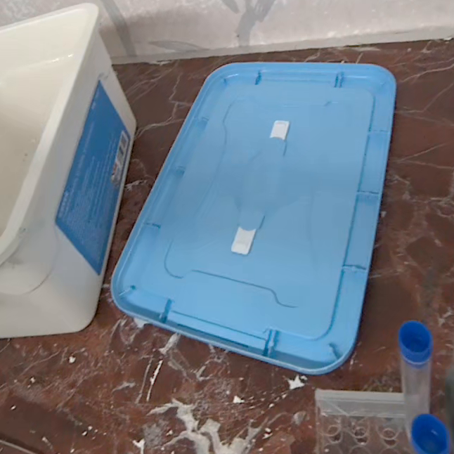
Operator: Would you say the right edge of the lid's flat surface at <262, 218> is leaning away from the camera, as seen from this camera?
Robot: no
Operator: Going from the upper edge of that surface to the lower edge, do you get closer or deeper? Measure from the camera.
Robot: closer
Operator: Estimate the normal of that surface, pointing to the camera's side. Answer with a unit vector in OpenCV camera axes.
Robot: [-0.28, -0.51, -0.81]
